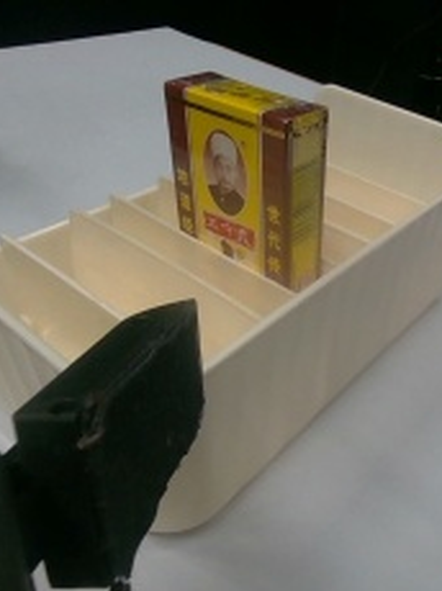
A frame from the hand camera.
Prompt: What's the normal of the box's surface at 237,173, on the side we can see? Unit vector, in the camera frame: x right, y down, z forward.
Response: [-0.65, 0.48, -0.59]

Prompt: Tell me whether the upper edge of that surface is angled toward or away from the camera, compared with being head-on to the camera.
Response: Toward

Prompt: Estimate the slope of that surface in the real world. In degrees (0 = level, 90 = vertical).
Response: 90 deg

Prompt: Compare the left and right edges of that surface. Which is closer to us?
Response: Right

